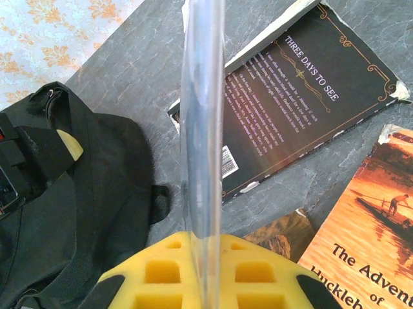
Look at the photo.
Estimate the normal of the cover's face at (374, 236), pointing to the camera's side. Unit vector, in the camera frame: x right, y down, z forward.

x=-0.52, y=-0.31, z=-0.79

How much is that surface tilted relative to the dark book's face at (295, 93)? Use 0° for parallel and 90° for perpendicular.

11°

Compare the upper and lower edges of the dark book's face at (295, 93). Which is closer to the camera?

Lower

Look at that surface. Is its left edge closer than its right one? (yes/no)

No

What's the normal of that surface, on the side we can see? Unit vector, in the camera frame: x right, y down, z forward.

x=-0.49, y=-0.14, z=-0.86

